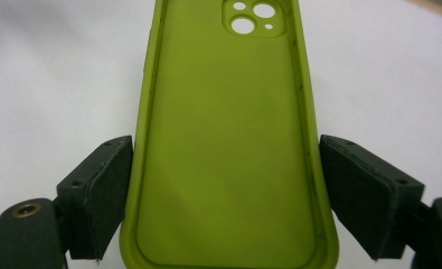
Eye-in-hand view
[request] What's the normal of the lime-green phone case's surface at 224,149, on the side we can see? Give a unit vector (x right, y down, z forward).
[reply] x=0.06, y=-0.39, z=-0.92
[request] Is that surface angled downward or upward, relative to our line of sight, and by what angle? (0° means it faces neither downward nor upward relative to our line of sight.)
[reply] 19 degrees upward
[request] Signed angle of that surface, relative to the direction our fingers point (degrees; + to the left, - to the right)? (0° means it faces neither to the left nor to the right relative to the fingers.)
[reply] 1
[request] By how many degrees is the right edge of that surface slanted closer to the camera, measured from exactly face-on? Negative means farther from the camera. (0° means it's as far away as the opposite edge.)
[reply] -5
